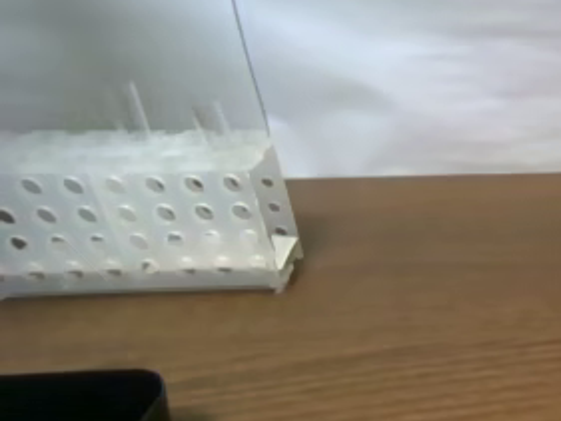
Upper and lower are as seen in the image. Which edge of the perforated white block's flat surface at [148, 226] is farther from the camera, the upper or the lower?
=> Lower
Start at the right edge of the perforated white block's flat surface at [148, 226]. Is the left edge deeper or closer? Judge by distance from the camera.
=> Deeper
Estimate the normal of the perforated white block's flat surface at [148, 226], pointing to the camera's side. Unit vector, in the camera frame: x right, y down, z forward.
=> [-0.32, 0.40, -0.86]
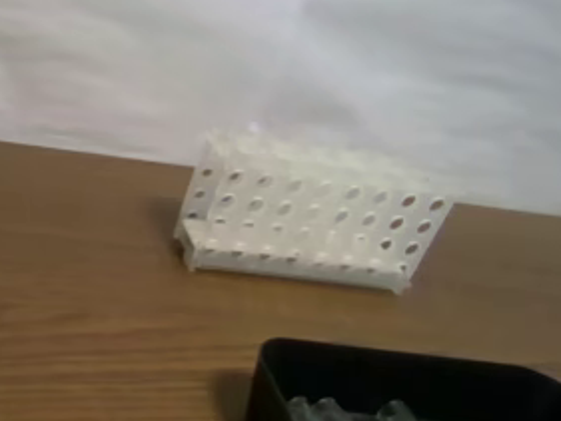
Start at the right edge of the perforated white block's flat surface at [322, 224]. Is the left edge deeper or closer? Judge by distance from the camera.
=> Closer
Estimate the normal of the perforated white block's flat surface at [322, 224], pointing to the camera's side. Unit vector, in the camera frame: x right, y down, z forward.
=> [0.34, 0.44, -0.83]
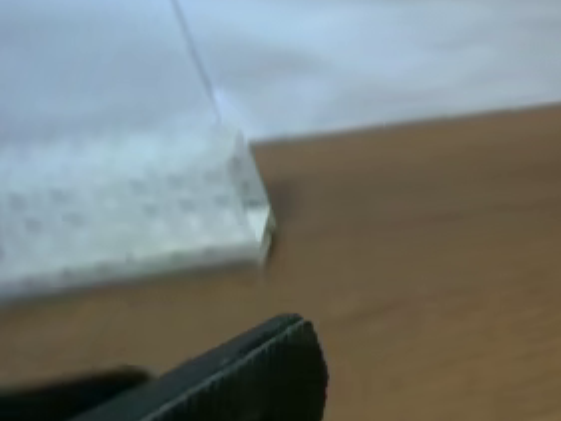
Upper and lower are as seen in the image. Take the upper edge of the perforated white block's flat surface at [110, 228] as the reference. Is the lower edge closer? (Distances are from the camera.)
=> No
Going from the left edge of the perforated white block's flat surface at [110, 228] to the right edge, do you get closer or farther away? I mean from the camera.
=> Closer
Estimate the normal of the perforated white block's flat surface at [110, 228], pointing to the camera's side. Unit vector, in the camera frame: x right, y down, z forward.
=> [-0.19, 0.54, -0.82]
